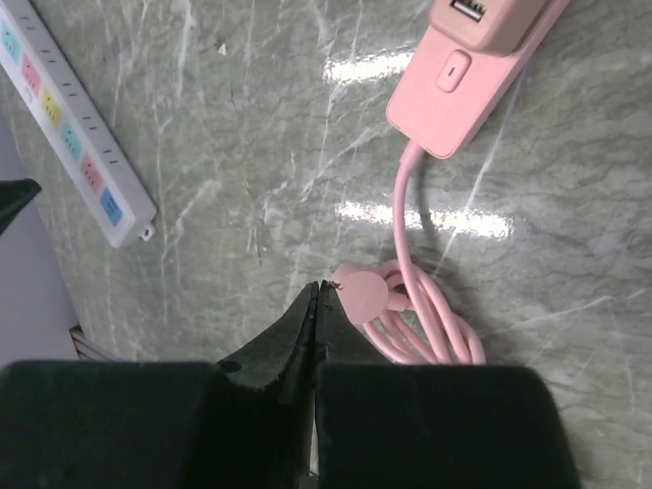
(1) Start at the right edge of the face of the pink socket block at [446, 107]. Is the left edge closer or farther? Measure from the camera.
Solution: Farther
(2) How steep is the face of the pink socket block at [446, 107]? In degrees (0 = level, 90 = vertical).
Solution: 1 deg
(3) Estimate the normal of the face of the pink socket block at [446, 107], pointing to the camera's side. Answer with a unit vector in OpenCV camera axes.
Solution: (-0.60, 0.34, -0.72)
